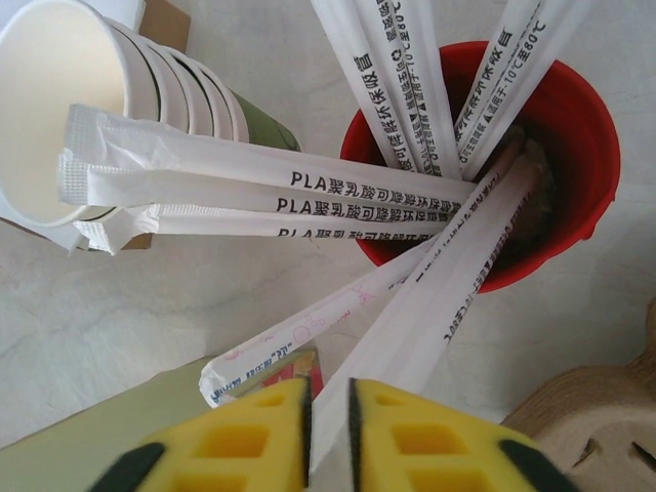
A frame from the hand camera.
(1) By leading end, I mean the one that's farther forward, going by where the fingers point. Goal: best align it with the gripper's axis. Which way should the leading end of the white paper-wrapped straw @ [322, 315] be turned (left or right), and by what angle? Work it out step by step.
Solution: Ends: right [438, 244]; left [199, 388]
Axis, left to right (right, down, forward): [0.75, -0.36, 0.56]
Fingers: [-0.01, -0.44, 0.90]
Result: turn it left by 49°
